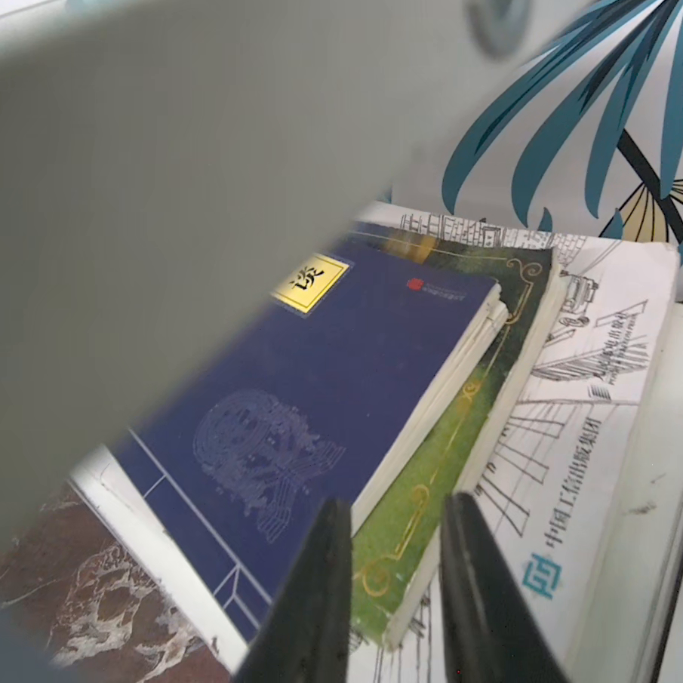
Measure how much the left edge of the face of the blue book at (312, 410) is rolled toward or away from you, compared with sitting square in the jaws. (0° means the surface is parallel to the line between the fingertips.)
away by 16 degrees
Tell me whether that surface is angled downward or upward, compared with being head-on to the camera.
up
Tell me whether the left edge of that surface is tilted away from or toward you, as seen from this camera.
away
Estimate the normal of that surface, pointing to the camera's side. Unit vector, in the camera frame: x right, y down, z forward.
[-0.34, -0.63, -0.69]
